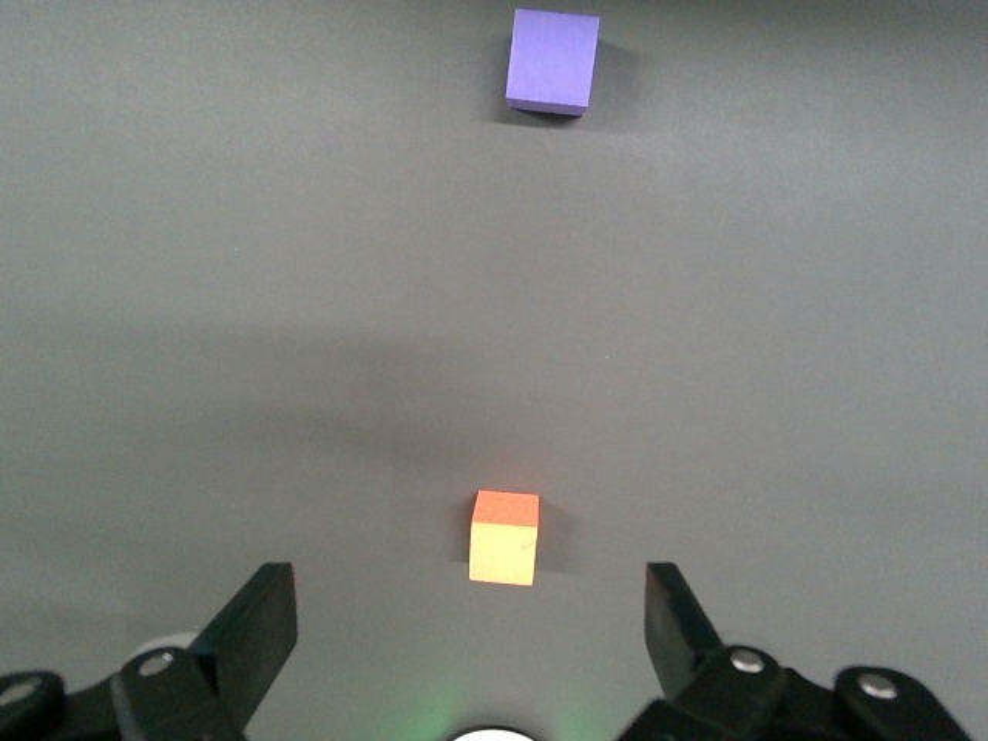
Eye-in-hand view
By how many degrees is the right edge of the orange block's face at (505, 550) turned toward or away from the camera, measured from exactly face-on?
5 deg toward
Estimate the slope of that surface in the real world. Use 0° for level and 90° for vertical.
1 deg
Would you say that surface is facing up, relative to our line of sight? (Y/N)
N
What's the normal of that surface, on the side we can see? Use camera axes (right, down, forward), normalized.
(-0.10, 0.27, -0.96)
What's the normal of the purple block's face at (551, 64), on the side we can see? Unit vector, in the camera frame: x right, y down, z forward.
(-0.10, 0.32, -0.94)
